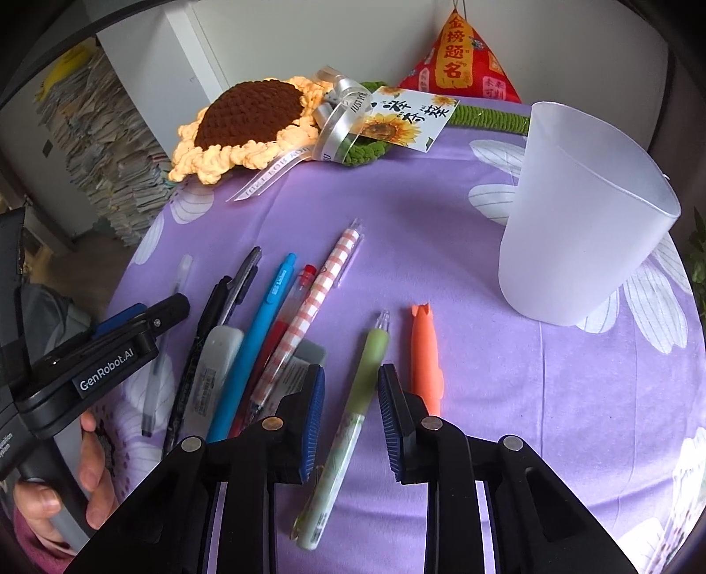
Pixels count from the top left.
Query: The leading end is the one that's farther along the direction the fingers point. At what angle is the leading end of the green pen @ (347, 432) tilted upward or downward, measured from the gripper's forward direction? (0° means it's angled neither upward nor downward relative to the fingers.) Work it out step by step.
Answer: Ends: upper (387, 311); lower (303, 548)
Axis, lower to upper (right, down, forward): [0.31, -0.83, 0.46]
Fingers: [-0.01, -0.20, 0.98]
Result: Upward by 50°
